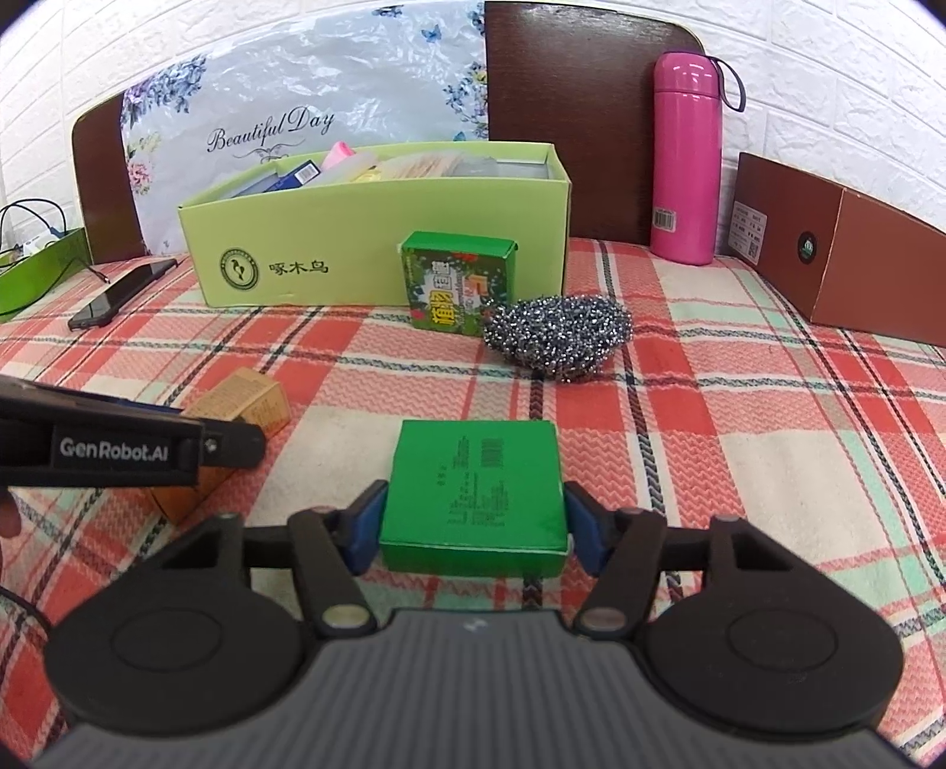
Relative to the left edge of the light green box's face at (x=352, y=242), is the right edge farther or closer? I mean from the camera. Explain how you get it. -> Normal (right, down, forward): [-0.11, 0.65, -0.76]
Result: closer
